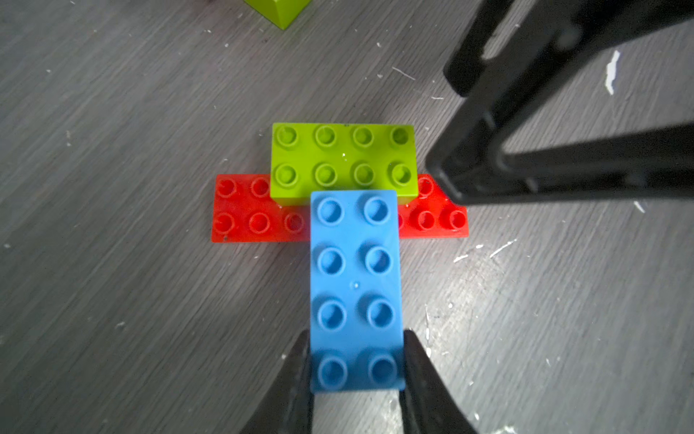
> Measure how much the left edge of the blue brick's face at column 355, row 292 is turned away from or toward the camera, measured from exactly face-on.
toward by 2 degrees
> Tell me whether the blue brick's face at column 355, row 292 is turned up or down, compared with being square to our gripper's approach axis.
up
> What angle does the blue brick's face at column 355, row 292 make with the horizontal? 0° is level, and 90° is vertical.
3 degrees
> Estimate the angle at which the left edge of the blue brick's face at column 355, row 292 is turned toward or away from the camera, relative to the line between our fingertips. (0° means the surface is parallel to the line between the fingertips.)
toward by 2 degrees
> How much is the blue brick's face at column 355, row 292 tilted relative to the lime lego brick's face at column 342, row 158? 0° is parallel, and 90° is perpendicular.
2 degrees
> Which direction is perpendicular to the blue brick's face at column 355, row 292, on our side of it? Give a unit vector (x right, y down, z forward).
x=0.01, y=-0.16, z=-0.99
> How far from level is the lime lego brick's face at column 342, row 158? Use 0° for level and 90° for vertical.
4 degrees
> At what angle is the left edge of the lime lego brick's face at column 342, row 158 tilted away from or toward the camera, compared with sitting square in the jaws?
toward by 1 degree
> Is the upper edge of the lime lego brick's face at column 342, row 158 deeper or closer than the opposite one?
deeper
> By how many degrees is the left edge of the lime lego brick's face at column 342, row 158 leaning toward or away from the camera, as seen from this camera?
away by 1 degree
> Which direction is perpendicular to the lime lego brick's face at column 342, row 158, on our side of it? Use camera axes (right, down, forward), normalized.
x=-0.01, y=-0.12, z=-0.99
